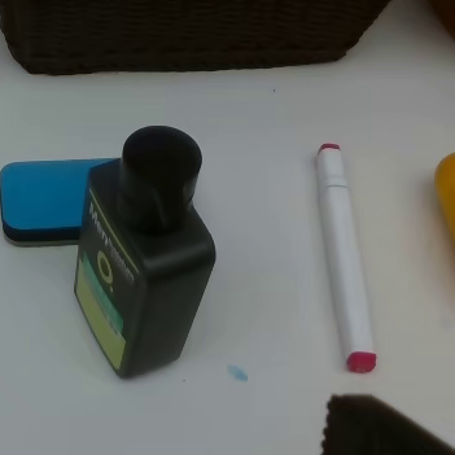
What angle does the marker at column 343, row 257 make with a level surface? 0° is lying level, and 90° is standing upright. 1°
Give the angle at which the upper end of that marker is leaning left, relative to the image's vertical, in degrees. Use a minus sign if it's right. 9
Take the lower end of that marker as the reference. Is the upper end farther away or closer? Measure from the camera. farther away
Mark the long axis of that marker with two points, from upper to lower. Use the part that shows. column 326, row 144 and column 362, row 372
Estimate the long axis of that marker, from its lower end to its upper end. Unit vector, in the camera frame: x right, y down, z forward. [-0.04, -0.79, 0.61]
